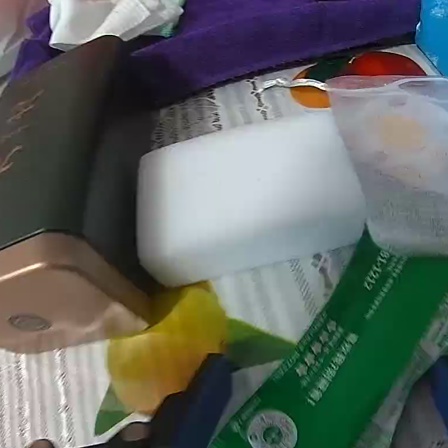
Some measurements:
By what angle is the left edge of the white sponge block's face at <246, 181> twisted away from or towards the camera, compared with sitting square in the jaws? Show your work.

Normal (right, down, forward): x=-0.22, y=-0.48, z=-0.85
Line between the fingertips: x=0.96, y=-0.01, z=-0.28
Result: 2° towards the camera.

